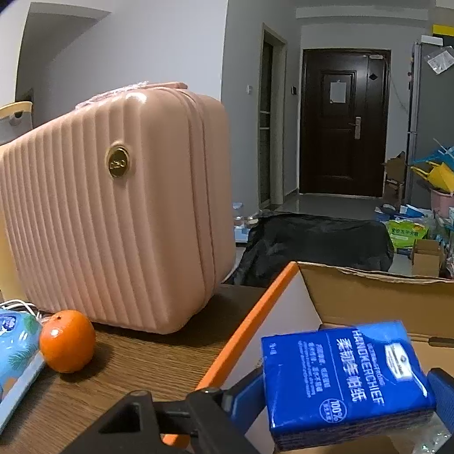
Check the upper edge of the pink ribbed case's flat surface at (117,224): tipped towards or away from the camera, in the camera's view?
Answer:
Towards
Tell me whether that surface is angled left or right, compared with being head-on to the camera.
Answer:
Left
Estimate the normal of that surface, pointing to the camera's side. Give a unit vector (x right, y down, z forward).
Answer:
(-0.39, 0.29, -0.87)
